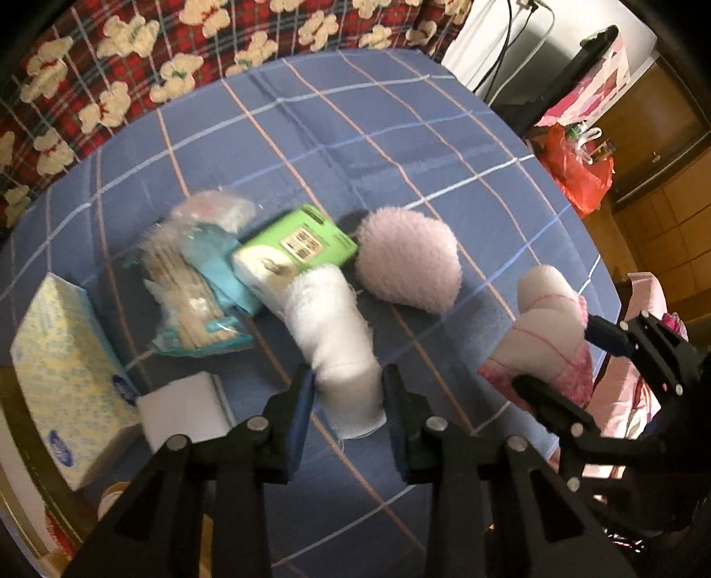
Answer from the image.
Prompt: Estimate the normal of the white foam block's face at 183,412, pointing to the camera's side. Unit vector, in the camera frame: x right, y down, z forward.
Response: [0.23, -0.28, -0.93]

